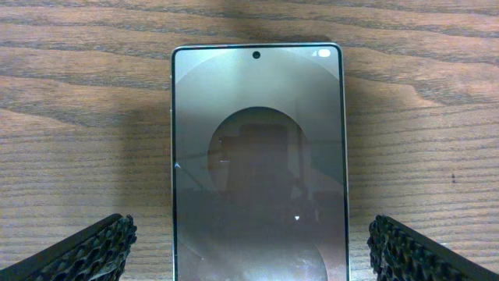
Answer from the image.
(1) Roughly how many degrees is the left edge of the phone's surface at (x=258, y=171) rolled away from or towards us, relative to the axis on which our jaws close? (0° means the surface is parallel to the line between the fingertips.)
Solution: towards by 1 degree
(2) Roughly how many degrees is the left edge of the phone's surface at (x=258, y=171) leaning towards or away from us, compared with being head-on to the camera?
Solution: towards by 3 degrees
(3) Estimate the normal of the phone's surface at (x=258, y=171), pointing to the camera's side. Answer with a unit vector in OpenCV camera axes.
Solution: [0.02, -0.01, -1.00]
